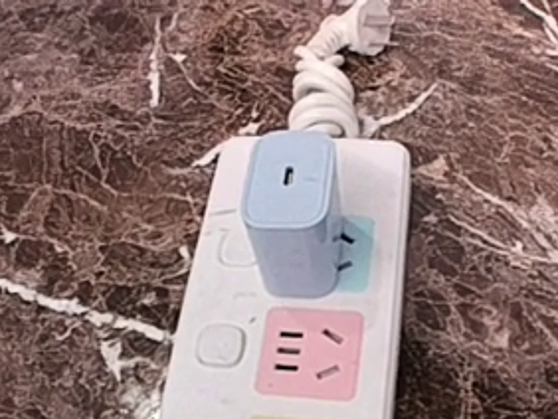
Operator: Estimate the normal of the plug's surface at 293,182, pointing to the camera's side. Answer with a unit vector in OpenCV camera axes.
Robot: x=-0.15, y=-0.62, z=-0.77
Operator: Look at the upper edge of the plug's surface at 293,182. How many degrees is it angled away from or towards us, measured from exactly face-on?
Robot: 41° away
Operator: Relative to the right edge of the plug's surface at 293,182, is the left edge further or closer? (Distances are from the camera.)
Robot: Further
